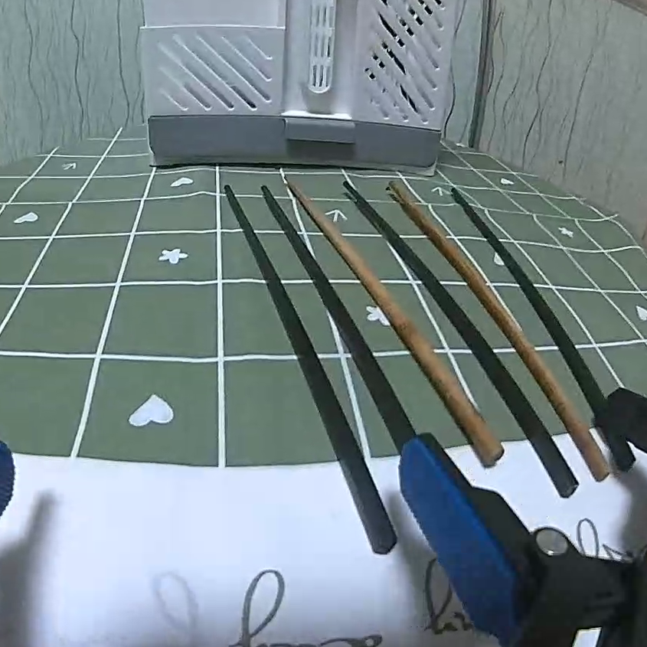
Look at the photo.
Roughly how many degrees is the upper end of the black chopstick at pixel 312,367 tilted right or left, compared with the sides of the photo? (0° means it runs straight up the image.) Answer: Left by 24°
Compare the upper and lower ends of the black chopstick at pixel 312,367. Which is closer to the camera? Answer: The lower end
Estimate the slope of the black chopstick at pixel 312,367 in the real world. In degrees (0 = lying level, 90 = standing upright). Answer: 1°
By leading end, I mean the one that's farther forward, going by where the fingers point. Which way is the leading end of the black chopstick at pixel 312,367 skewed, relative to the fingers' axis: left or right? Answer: Left
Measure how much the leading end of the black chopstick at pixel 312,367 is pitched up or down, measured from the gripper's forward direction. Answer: Up by 23°
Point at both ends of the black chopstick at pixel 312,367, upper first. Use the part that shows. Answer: 225,185 and 388,552
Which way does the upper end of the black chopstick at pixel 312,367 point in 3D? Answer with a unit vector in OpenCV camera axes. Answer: (-0.34, -0.63, 0.70)
